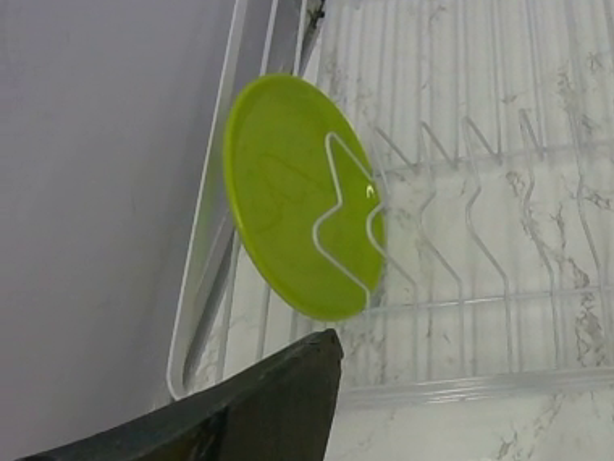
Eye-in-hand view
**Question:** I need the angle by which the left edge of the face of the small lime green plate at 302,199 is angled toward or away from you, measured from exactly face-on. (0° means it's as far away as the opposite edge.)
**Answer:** Toward by 52°.

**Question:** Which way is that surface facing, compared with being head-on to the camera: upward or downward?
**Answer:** Up.

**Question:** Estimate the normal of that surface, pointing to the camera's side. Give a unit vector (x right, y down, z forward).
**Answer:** x=0.77, y=-0.23, z=-0.60

